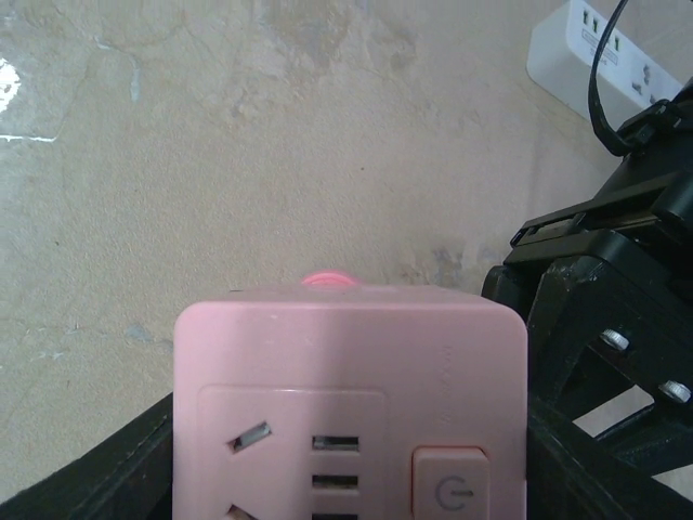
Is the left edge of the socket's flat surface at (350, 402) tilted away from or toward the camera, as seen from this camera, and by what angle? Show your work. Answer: Normal (right, down, forward): x=0.01, y=-0.04, z=-1.00
Result: 1° toward
